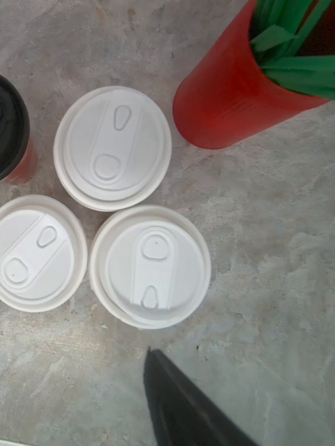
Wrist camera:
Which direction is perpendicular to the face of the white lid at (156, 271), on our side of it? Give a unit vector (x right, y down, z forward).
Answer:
(0.32, 0.02, -0.95)
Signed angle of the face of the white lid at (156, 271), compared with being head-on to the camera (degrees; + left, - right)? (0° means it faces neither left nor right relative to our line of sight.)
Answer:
-16
